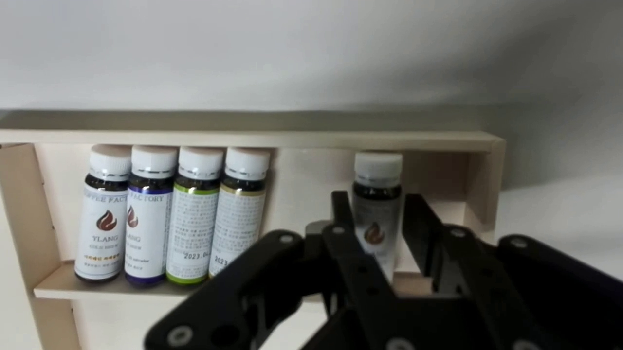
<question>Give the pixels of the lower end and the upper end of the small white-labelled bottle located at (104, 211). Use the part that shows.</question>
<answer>(96, 282) and (111, 144)</answer>
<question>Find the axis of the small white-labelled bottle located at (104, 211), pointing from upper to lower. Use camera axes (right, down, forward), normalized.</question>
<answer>(-0.25, 0.94, 0.24)</answer>
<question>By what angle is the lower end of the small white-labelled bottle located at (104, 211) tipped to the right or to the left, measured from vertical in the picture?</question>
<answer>left by 7 degrees</answer>
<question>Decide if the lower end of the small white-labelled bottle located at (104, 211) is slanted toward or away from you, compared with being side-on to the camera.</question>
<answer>away</answer>
